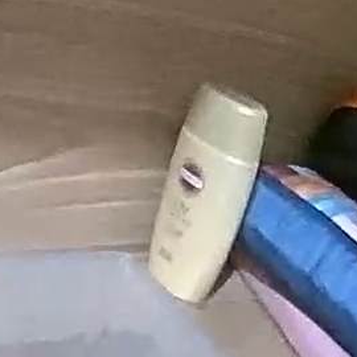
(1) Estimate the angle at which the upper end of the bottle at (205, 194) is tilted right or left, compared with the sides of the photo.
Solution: Right by 16°
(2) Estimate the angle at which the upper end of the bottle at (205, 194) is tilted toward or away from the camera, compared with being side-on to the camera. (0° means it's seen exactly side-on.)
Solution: Toward by 19°
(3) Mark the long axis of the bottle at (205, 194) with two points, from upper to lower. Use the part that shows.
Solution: (232, 91) and (174, 296)
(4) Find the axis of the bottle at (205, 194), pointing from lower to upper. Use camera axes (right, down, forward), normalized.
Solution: [0.27, -0.91, -0.31]
